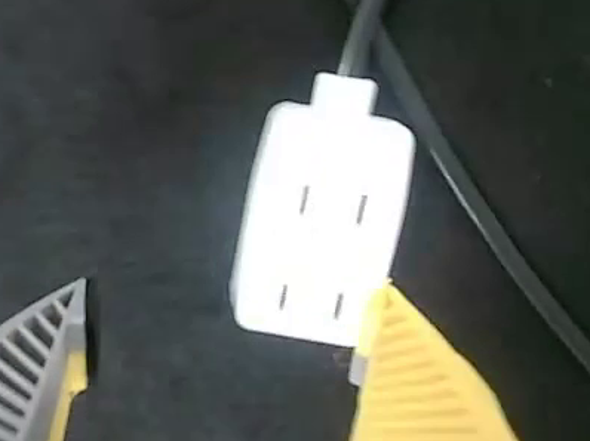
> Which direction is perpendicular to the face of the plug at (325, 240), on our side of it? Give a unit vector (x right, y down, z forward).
(0.09, 0.17, -0.98)
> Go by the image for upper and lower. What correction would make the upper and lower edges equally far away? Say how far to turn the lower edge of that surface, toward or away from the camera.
turn it toward the camera by 11°
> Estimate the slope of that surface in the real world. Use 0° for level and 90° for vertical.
8°
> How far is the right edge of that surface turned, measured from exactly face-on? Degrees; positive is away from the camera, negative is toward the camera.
8
